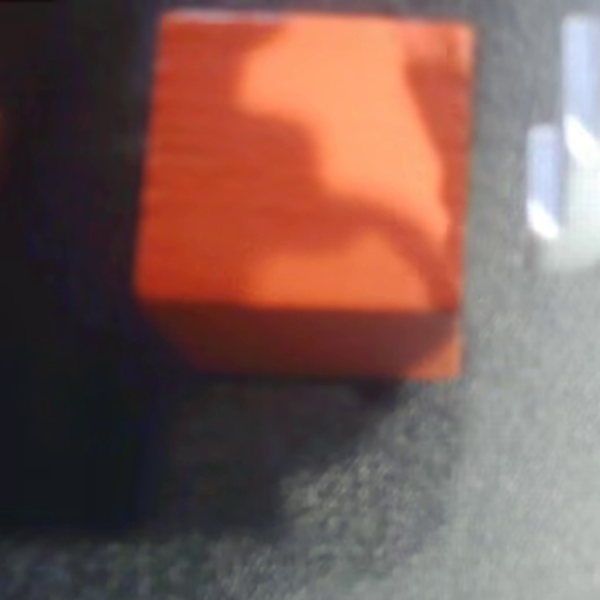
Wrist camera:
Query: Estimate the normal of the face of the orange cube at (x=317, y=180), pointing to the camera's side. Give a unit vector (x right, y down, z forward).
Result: [-0.10, -0.28, -0.95]
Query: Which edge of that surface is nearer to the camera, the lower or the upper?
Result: The lower edge
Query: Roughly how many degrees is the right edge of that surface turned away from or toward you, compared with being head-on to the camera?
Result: Toward me by 5°
